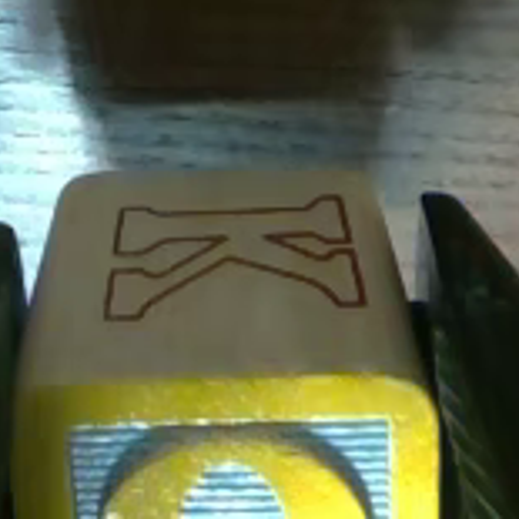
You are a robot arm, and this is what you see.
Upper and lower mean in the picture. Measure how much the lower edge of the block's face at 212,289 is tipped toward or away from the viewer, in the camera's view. toward the viewer by 39 deg
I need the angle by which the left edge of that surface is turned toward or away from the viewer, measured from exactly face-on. toward the viewer by 1 deg
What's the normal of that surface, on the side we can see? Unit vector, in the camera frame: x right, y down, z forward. x=0.03, y=-0.65, z=-0.76
